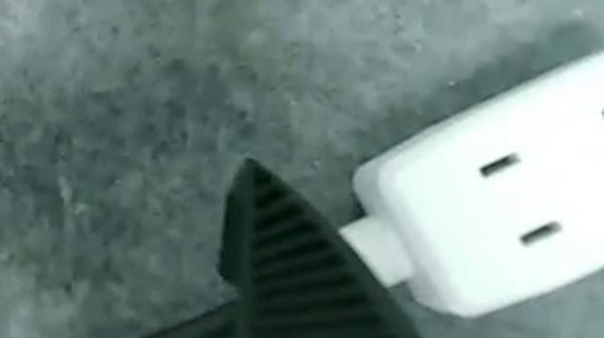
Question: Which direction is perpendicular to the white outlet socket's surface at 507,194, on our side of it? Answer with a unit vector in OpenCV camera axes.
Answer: x=0.16, y=-0.08, z=-0.98

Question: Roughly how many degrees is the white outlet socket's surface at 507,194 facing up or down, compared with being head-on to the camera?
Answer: 4 deg up.

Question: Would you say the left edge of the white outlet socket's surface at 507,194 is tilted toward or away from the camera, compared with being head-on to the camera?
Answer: Toward.

